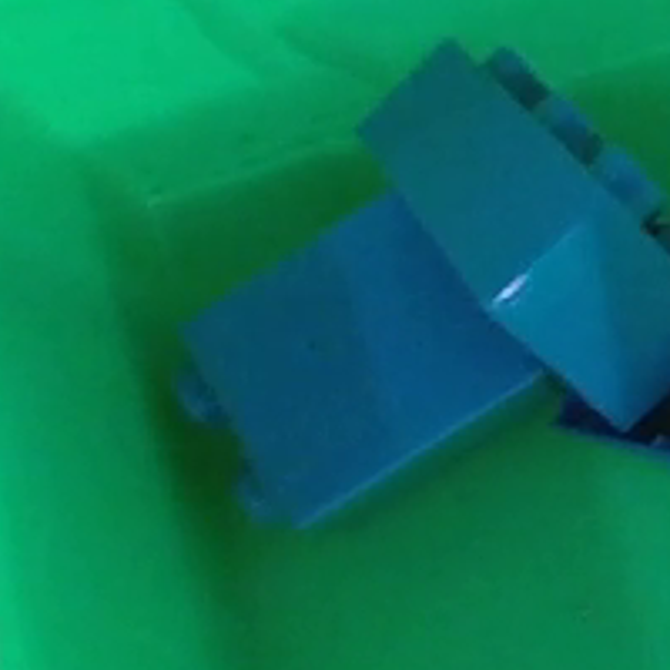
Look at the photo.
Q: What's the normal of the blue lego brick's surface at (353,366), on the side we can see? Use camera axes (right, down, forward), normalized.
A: [-0.23, -0.14, -0.96]
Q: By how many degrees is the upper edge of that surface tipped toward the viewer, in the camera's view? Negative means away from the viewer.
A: -7
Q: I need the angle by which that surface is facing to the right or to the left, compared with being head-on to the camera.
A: left by 12°
